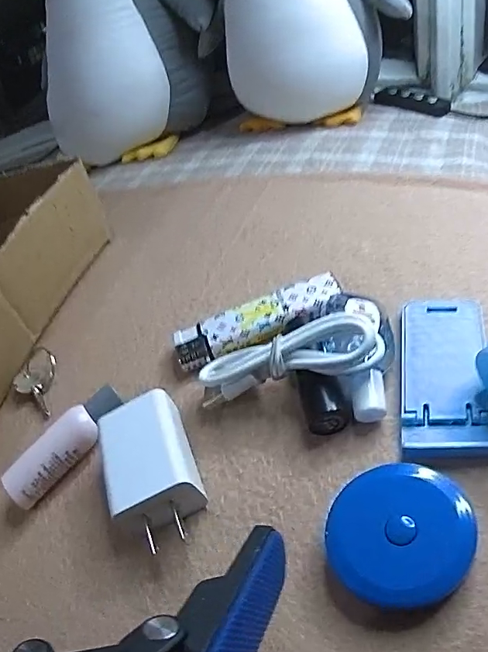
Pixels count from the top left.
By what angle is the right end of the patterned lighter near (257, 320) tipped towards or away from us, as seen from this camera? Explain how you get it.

Ends: right (340, 284); left (175, 358)
Axis, left to right (right, down, forward): x=0.91, y=-0.40, z=-0.04
Result: 1 deg towards us

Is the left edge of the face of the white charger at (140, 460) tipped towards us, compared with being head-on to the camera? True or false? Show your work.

Normal (right, down, forward): x=-0.28, y=-0.68, z=-0.68
Result: false

